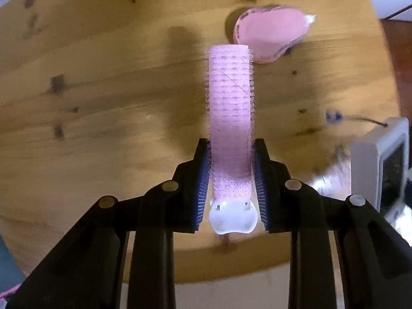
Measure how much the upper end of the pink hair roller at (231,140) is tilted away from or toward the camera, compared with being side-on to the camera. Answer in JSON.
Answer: {"direction": "toward", "degrees": 12}
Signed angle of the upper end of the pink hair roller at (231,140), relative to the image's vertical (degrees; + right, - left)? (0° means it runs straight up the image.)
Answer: -2
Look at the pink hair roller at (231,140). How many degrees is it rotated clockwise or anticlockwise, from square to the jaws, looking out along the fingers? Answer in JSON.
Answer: {"direction": "anticlockwise", "degrees": 2}
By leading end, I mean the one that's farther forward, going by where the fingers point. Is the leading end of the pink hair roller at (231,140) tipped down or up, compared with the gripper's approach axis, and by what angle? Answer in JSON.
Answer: {"direction": "up", "degrees": 71}
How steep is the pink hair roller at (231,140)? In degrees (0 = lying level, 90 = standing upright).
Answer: 0 degrees
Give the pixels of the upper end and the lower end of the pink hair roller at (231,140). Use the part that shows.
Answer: (228,44) and (234,235)
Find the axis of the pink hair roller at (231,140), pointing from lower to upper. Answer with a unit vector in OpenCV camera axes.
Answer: x=-0.04, y=-0.97, z=-0.22
